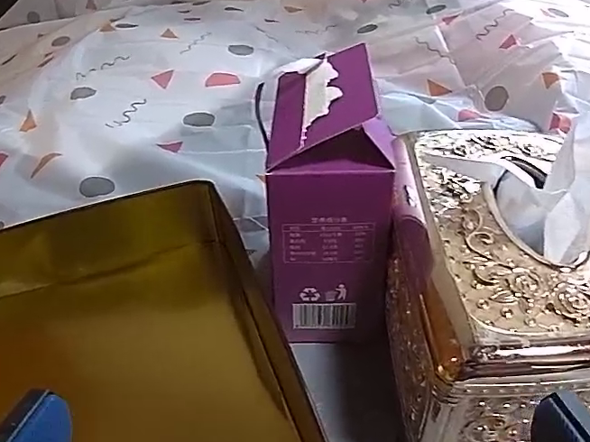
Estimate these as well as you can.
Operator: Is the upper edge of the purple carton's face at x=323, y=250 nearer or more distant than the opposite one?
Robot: nearer
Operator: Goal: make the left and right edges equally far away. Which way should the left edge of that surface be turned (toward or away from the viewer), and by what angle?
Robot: turn it away from the viewer by 3 deg
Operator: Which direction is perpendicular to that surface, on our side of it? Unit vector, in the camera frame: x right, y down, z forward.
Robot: x=0.00, y=0.60, z=-0.80
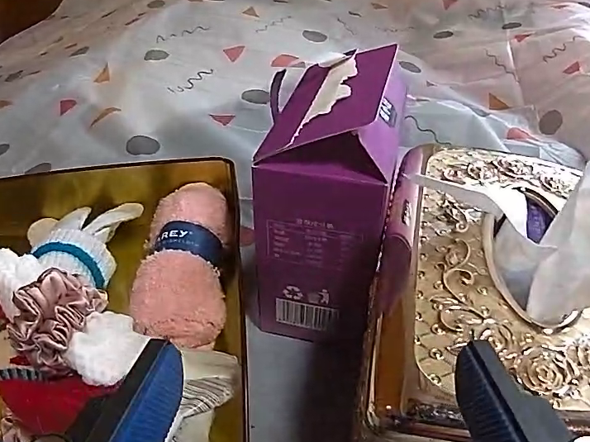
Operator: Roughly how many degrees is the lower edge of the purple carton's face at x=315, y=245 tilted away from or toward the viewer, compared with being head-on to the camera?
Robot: away by 42 deg
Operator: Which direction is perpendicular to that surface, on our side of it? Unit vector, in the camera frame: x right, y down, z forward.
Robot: x=-0.22, y=0.62, z=-0.75
